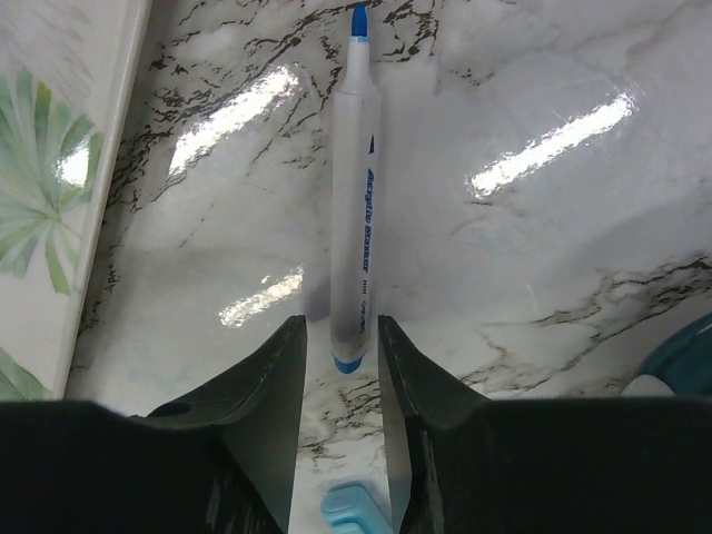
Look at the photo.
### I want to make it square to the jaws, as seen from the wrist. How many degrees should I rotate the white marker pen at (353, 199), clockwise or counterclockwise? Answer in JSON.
{"turn": "counterclockwise", "degrees": 3}

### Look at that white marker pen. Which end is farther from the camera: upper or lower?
lower

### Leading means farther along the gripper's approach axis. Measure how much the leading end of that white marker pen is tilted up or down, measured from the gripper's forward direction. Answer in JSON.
{"direction": "up", "degrees": 64}

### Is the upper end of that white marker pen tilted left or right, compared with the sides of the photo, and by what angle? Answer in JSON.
{"direction": "right", "degrees": 2}

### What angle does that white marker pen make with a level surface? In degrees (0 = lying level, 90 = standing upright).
3 degrees

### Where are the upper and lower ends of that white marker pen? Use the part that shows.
(359, 3) and (347, 373)

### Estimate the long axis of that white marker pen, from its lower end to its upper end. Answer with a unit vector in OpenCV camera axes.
(0.03, -0.91, -0.41)

